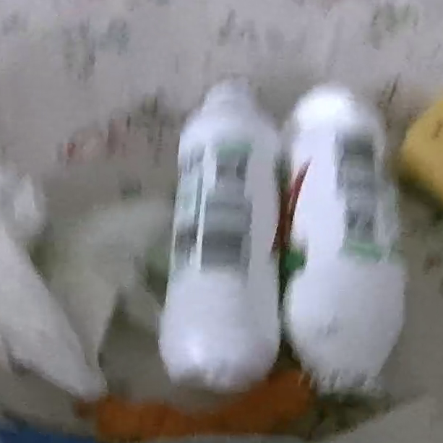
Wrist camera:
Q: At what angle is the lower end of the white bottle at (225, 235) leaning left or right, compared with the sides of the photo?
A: 2° left
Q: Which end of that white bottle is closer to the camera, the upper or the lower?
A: the lower end
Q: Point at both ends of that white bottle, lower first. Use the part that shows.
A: (218, 390) and (231, 81)
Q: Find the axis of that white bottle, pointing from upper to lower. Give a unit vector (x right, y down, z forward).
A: x=-0.04, y=0.86, z=-0.50
